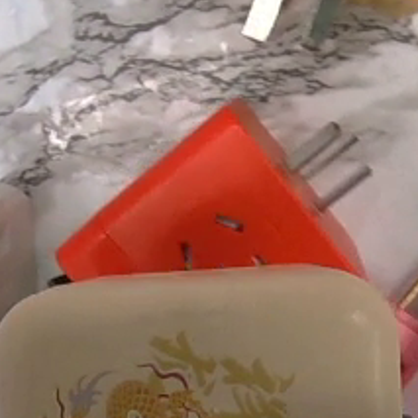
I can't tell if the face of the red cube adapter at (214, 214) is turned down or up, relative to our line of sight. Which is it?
down
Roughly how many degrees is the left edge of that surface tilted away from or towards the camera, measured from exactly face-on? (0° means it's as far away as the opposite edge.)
away from the camera by 5°
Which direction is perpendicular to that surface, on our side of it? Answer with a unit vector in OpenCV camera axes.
[-0.10, 0.16, -0.98]
